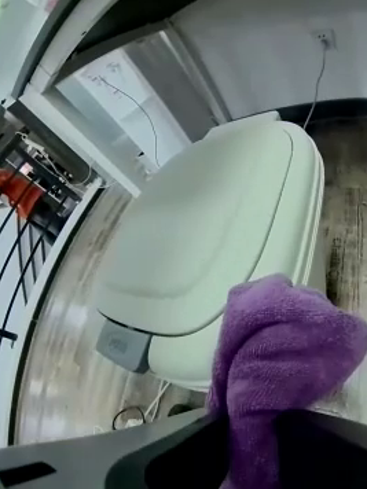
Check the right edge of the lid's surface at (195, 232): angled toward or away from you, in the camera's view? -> Toward me
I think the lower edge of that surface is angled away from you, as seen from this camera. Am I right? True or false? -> False
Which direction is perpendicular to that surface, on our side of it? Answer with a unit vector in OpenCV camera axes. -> [-0.59, -0.57, -0.58]
